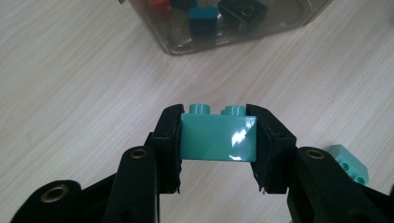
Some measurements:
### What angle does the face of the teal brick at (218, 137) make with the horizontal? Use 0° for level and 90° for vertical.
6°

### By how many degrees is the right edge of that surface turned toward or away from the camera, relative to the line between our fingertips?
toward by 2°

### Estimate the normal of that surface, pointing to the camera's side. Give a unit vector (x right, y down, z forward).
[-0.03, -0.13, -0.99]

